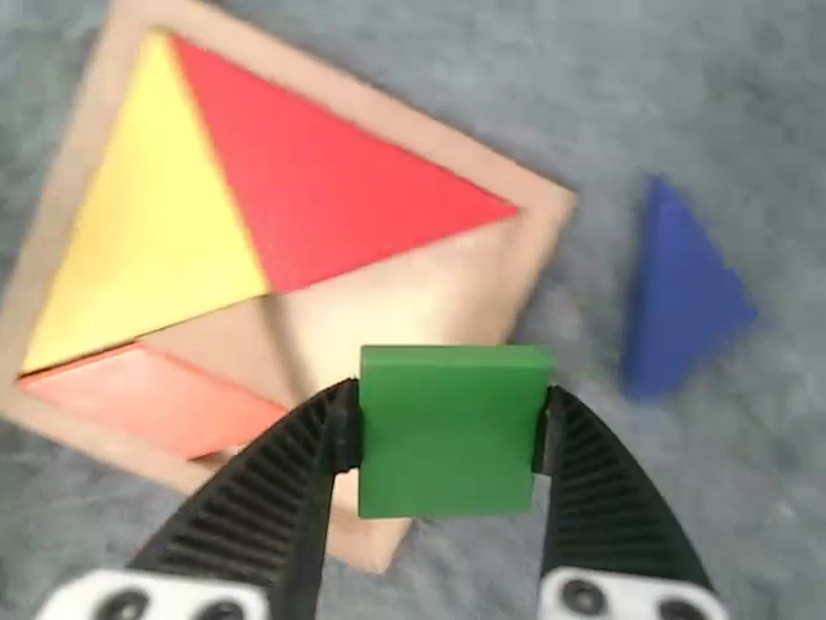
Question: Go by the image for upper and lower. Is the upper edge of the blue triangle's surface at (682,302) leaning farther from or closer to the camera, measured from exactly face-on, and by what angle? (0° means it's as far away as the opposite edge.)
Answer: Closer by 10°.

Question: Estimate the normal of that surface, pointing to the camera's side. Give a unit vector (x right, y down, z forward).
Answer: x=0.06, y=0.17, z=-0.98

